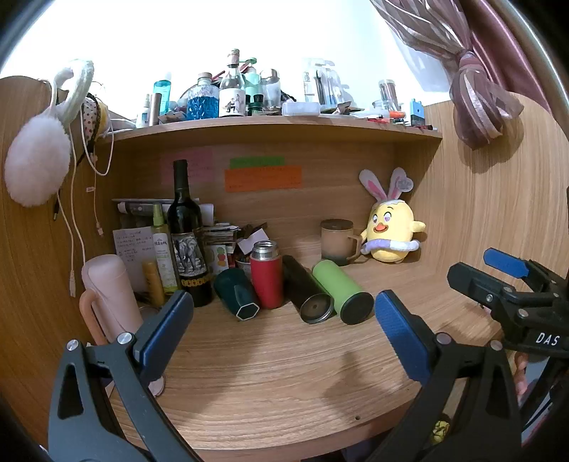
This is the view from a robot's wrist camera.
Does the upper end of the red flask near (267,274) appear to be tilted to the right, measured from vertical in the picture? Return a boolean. false
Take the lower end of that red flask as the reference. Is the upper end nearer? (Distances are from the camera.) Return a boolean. true
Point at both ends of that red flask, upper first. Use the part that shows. (263,240) and (272,308)
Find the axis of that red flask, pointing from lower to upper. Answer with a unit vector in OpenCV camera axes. x=-0.11, y=-0.98, z=-0.18
